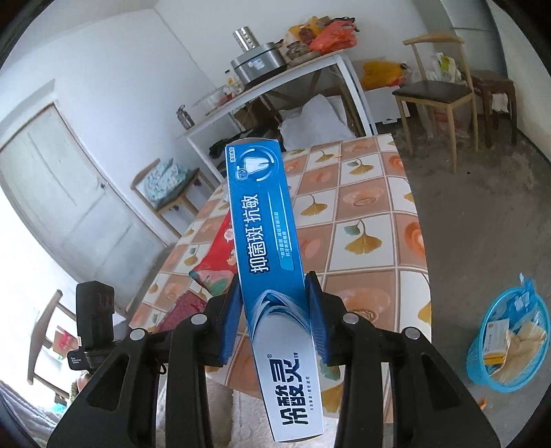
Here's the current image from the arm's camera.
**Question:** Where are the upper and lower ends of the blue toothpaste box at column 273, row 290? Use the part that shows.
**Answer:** column 248, row 138 and column 302, row 439

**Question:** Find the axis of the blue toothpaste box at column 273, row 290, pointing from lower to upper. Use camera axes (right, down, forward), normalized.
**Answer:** [-0.17, -0.96, 0.22]

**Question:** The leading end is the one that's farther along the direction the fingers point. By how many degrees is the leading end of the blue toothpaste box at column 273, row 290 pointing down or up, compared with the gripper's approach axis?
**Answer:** 63° up

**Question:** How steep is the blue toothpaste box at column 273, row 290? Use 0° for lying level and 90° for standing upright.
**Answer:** 39°

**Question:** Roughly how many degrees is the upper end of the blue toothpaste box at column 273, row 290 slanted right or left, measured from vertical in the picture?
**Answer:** 10° left

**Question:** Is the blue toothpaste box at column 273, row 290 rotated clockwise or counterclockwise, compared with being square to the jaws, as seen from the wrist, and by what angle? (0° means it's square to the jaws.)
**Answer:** 11° counterclockwise

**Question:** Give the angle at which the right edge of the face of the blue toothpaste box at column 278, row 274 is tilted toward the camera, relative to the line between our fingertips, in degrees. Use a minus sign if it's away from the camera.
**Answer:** 0

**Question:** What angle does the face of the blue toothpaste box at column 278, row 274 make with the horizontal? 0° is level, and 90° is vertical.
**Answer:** 46°

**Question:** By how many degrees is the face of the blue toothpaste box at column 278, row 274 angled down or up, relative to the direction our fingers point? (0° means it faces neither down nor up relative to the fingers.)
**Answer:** 27° up

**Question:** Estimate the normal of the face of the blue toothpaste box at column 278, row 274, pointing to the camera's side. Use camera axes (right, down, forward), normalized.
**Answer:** [0.01, -0.23, -0.97]

